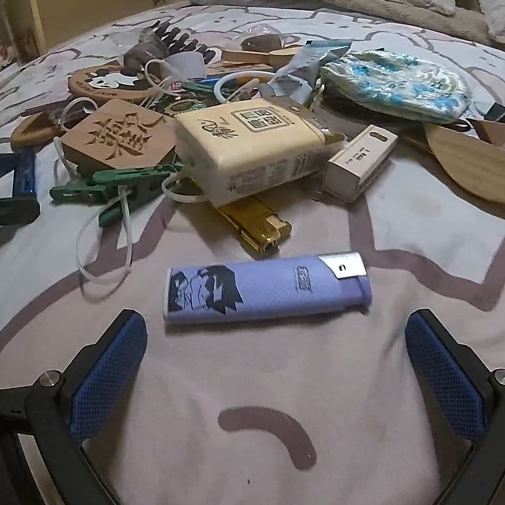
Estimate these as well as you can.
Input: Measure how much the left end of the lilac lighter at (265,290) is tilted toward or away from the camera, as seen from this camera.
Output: 0°
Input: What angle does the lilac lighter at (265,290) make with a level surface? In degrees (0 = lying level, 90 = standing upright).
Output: 1°
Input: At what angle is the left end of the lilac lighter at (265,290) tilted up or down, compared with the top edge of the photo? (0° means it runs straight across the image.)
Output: 6° down
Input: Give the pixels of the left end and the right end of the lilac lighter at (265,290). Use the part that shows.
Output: (161,299) and (369,276)
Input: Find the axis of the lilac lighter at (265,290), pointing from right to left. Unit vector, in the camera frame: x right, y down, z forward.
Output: (-0.99, 0.11, 0.03)
